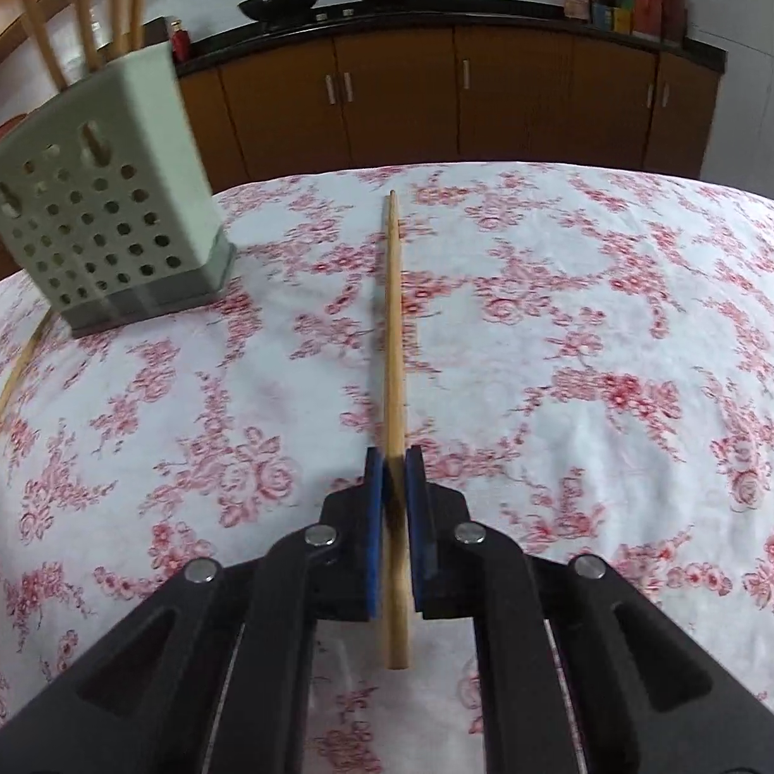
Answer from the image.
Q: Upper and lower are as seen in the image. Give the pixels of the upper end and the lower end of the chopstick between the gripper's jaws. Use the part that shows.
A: (392, 191) and (398, 669)
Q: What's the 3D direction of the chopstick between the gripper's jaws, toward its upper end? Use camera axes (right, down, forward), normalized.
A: (0.00, -0.81, 0.59)
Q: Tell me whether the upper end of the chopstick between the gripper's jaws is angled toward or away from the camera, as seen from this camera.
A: away
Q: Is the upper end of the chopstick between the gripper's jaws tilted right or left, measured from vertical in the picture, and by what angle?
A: left by 1°
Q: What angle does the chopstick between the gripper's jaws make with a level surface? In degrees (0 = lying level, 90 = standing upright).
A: 0°
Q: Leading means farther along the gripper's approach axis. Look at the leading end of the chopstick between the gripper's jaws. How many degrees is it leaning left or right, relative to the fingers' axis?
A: left by 1°
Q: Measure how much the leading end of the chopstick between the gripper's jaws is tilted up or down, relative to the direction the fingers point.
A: up by 36°
